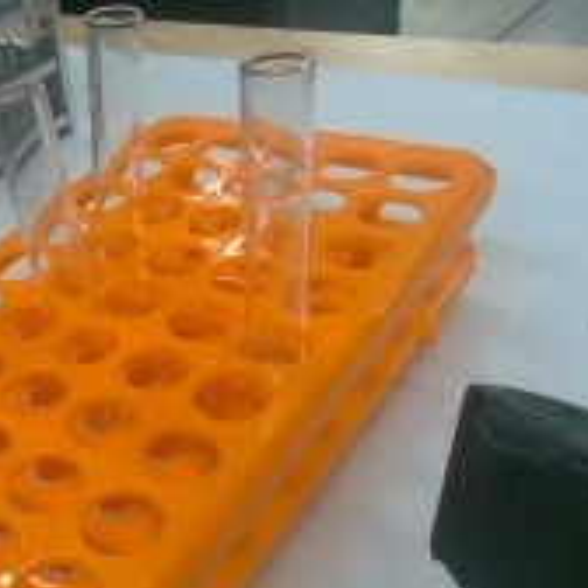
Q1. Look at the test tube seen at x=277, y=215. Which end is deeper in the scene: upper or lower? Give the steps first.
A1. Ends: upper x=278, y=54; lower x=275, y=362
Axis, lower to upper (right, down, forward): [0.00, -0.87, -0.50]
Result: Lower.

